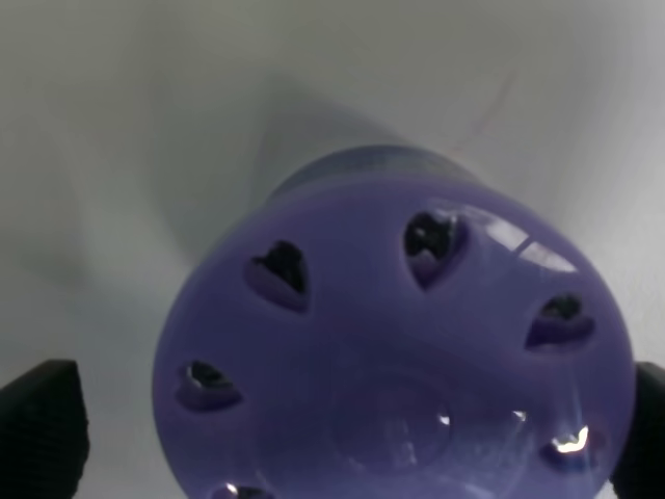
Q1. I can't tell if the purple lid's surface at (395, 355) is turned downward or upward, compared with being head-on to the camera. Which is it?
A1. down

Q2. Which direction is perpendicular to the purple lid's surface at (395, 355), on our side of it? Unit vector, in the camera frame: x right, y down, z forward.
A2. (-0.02, 0.29, -0.96)

